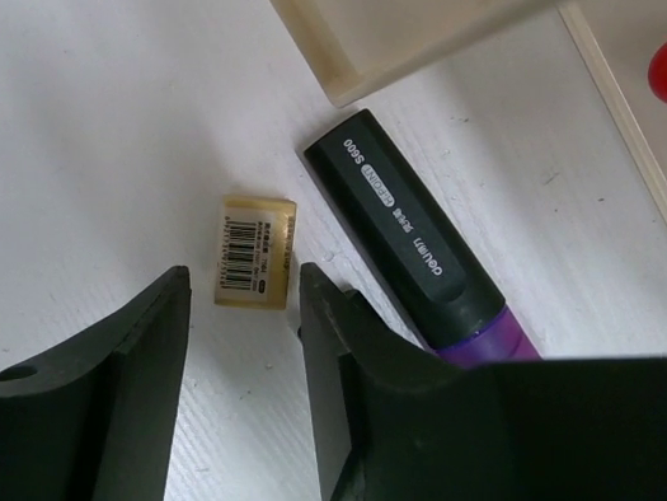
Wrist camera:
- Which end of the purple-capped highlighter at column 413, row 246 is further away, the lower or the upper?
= Lower
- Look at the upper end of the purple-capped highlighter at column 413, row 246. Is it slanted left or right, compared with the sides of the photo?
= Left
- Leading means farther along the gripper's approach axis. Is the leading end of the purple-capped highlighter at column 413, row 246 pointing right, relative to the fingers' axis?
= No
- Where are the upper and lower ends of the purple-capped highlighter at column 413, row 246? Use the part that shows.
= column 333, row 128 and column 502, row 378
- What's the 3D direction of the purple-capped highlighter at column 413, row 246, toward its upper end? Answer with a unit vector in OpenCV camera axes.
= (-0.55, -0.81, -0.17)
